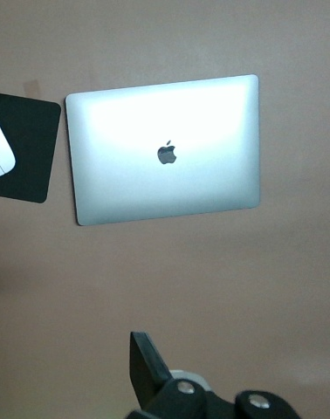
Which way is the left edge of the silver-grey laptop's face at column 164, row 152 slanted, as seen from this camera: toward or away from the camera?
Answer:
Toward.
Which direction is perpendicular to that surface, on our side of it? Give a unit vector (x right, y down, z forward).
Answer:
x=0.31, y=0.16, z=-0.94
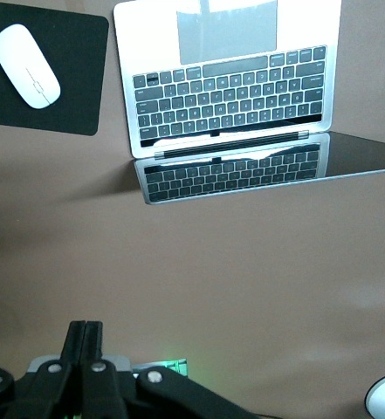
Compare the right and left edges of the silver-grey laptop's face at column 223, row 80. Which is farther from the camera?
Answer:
Right.
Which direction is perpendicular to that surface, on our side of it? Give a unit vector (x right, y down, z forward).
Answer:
x=0.24, y=0.35, z=-0.91
